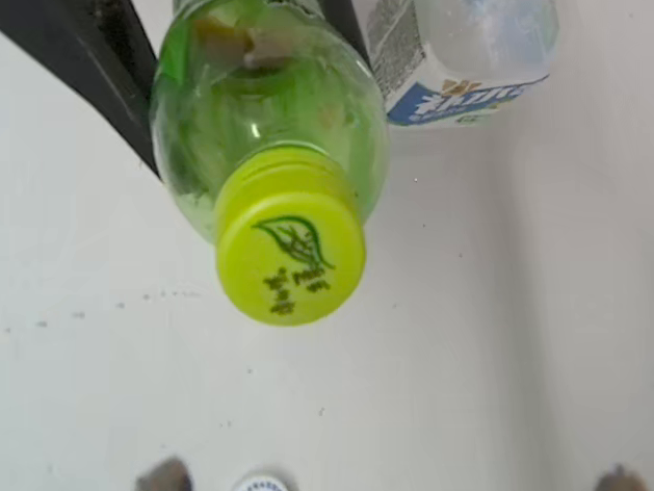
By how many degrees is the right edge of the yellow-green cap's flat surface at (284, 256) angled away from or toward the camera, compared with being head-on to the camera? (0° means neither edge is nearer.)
2 deg away

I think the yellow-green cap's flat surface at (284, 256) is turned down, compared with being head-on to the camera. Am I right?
yes

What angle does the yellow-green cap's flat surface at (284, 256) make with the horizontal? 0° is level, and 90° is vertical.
41 deg

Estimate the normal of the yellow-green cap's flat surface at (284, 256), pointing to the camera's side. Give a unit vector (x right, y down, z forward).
[0.09, 0.56, -0.83]

